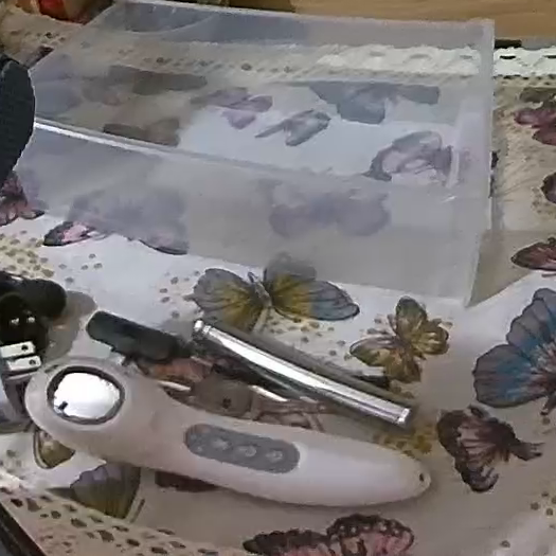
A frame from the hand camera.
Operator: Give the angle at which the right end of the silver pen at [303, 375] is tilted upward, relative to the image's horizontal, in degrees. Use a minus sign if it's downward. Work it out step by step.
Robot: Ends: right [417, 419]; left [194, 322]
Result: -23
